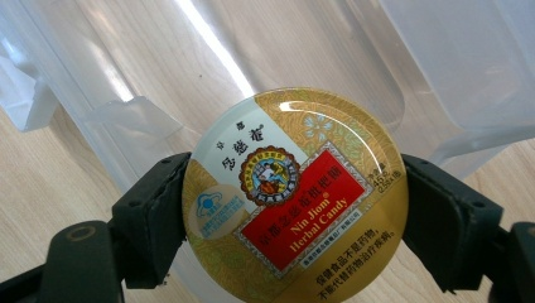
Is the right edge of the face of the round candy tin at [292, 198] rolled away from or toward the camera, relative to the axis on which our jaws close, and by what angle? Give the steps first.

Normal (right, down, forward): [-0.01, 0.07, -1.00]
Line between the fingertips: [1.00, 0.01, 0.01]
Result: 1 deg toward the camera.

